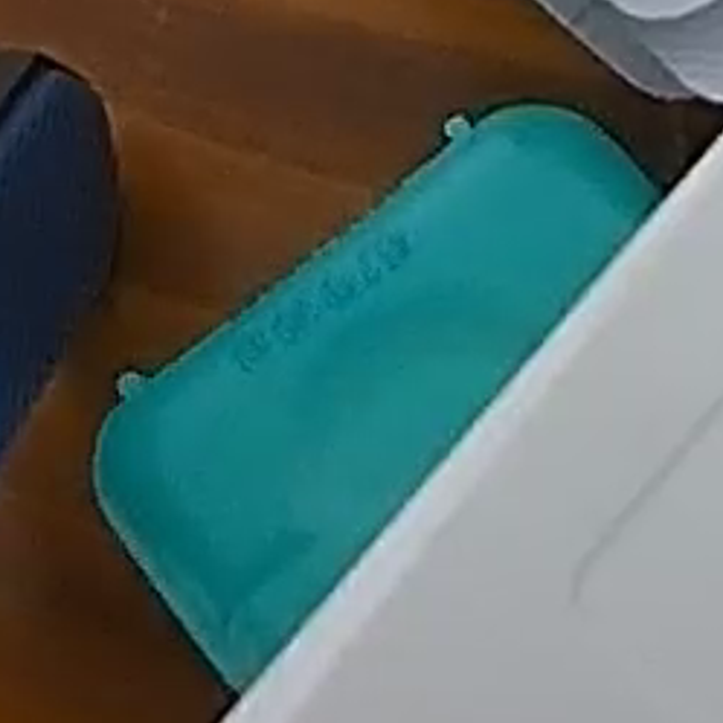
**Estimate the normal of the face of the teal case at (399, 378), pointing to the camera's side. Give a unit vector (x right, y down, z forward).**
[-0.31, -0.23, -0.92]

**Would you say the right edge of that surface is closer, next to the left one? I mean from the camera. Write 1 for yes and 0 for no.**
1

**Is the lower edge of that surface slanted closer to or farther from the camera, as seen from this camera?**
Closer

